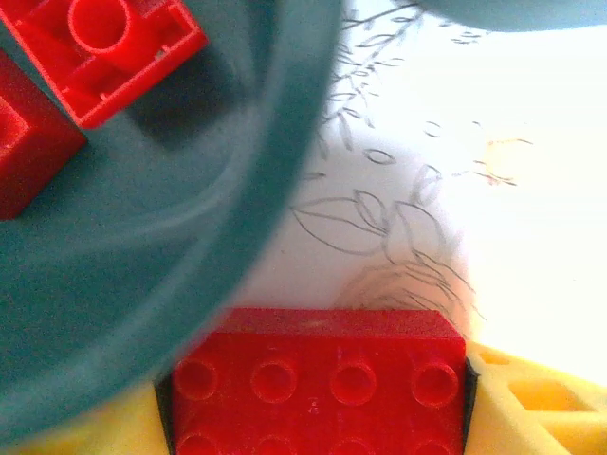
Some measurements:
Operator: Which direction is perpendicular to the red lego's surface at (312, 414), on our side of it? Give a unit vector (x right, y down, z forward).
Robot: x=-0.03, y=-0.01, z=-1.00
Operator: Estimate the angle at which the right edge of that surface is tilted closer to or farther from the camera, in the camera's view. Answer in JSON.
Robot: {"direction": "none", "degrees": 0}
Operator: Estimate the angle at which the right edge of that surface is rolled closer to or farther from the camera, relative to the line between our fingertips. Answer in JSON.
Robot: {"direction": "none", "degrees": 0}
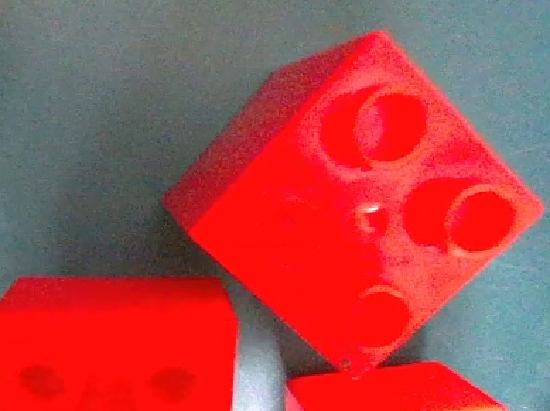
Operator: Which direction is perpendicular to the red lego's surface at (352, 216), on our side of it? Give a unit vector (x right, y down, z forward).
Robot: x=0.25, y=0.10, z=-0.96
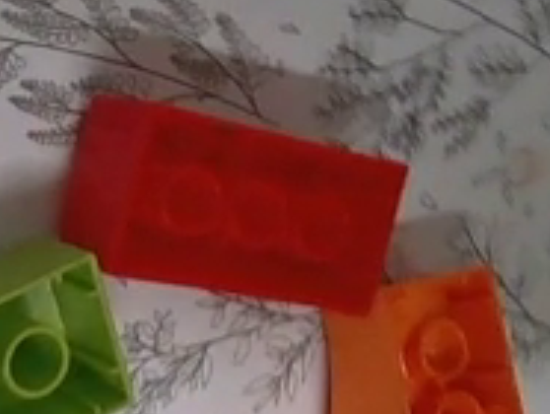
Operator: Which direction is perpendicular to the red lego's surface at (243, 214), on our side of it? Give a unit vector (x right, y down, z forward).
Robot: x=0.64, y=0.18, z=-0.75
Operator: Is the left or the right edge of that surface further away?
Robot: right
